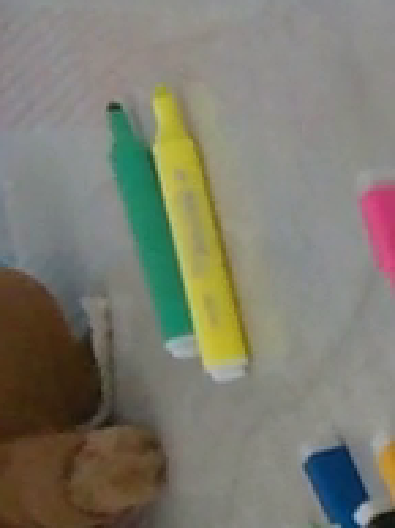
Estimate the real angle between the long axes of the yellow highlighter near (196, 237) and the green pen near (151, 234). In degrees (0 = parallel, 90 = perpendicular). 8°.
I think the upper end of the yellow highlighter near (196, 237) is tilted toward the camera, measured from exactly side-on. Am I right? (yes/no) No.
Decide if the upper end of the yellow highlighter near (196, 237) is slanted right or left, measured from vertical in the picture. Left.
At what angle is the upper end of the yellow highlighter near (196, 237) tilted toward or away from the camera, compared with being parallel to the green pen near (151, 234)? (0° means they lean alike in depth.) Toward by 7°.
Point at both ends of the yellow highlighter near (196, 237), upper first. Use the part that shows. (159, 88) and (233, 379)
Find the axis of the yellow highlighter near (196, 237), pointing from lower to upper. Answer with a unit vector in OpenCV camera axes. x=-0.20, y=-0.94, z=0.28
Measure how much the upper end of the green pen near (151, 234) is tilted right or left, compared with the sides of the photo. Left by 15°.
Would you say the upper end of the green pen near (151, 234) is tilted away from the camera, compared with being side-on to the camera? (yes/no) Yes.
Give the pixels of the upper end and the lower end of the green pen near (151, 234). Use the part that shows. (117, 104) and (183, 359)
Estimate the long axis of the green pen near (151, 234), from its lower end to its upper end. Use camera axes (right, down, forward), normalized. x=-0.20, y=-0.89, z=0.41
